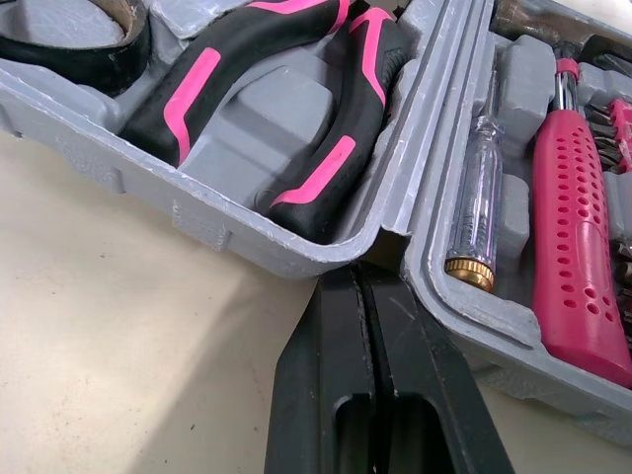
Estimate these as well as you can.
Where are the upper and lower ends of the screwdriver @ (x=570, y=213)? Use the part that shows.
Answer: (x=558, y=44) and (x=580, y=381)
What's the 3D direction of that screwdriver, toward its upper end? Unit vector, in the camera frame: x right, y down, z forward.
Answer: x=0.35, y=-0.72, z=0.60
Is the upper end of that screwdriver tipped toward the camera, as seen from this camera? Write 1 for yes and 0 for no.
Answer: 0
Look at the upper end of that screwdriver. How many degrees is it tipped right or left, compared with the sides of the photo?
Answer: 4° left
